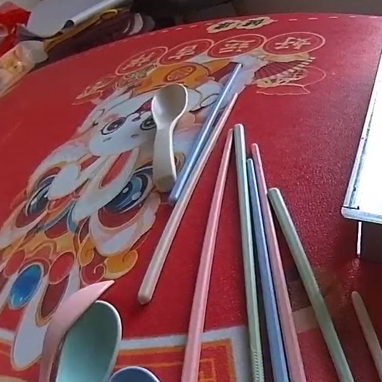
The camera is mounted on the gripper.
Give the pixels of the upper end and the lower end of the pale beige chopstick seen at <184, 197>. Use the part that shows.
<237, 95> and <141, 303>

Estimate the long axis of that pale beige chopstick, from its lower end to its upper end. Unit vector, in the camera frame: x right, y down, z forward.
[0.29, -0.69, 0.66]

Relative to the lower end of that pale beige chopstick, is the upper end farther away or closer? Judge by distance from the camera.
Farther away

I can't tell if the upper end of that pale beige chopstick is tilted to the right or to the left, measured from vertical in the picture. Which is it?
Right

